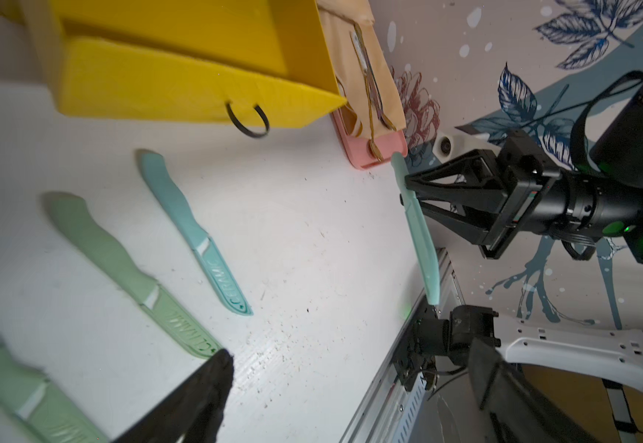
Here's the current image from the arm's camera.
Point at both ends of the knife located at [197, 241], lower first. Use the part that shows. [246, 319] and [141, 150]
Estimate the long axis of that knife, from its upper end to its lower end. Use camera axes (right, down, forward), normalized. x=0.46, y=0.87, z=0.18
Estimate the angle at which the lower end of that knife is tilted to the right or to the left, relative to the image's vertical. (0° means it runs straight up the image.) right by 32 degrees
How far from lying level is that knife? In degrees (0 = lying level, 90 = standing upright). 0 degrees
